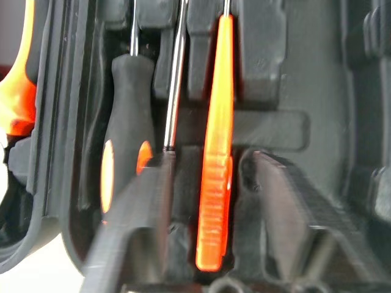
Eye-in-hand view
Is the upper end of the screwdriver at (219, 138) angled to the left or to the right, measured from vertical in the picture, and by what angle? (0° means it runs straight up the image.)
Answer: right by 4 degrees
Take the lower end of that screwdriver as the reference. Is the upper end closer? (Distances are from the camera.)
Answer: no
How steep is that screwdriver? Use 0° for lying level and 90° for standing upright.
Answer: 4 degrees
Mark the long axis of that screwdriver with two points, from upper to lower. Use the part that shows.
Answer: (228, 0) and (210, 271)
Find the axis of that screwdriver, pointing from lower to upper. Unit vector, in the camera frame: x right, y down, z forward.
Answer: x=0.08, y=-0.99, z=0.11
